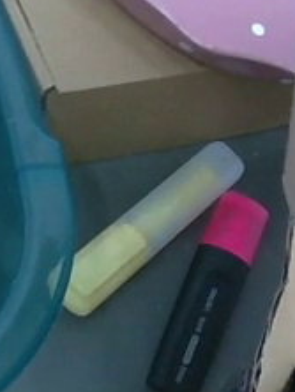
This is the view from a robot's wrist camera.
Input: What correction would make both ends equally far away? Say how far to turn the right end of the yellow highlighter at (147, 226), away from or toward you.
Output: turn it 31° toward me
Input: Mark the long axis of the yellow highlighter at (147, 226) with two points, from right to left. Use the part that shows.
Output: (233, 152) and (61, 303)
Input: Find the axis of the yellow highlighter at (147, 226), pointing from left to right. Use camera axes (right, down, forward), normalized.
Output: x=0.65, y=-0.55, z=0.52
